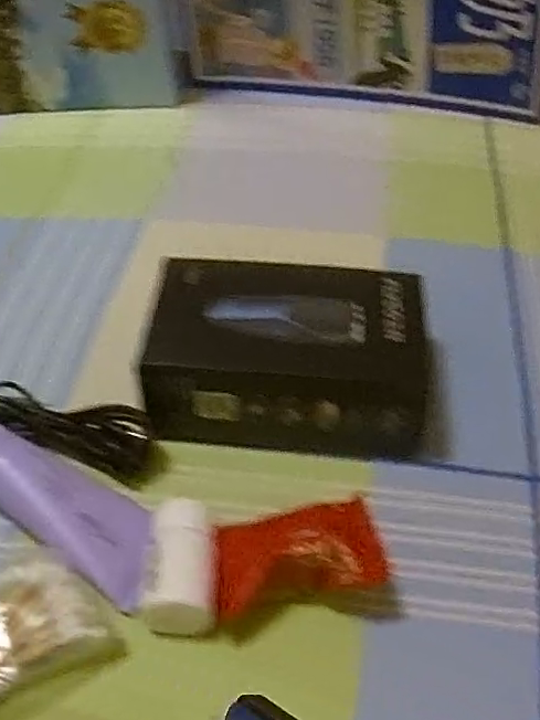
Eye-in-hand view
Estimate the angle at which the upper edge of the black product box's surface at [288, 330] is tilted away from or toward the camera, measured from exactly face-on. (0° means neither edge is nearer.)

48 degrees away

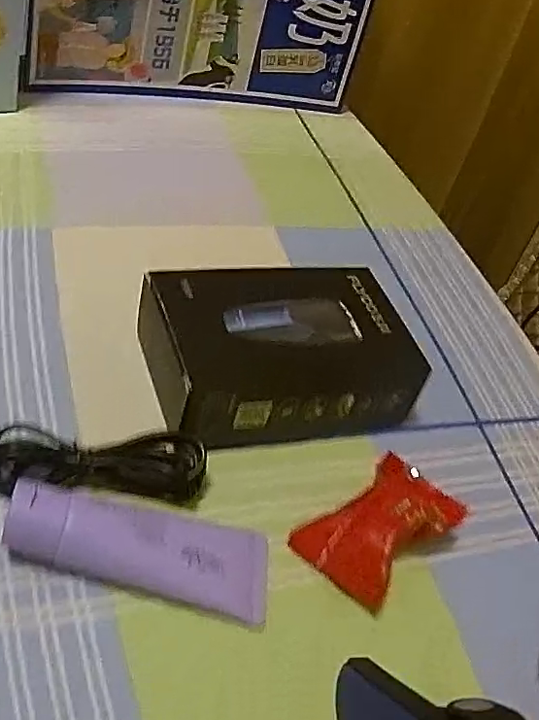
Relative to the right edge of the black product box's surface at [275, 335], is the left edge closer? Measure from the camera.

yes

